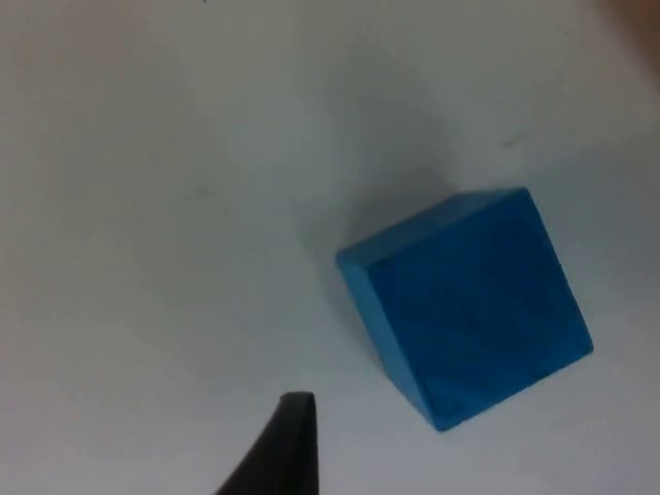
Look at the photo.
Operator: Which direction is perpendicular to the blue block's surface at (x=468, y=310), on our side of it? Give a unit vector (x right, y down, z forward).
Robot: [0.13, 0.02, -0.99]
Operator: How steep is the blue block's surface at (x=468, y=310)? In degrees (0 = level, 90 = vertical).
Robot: 2 degrees
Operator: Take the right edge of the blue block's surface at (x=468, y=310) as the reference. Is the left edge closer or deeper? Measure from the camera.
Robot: closer
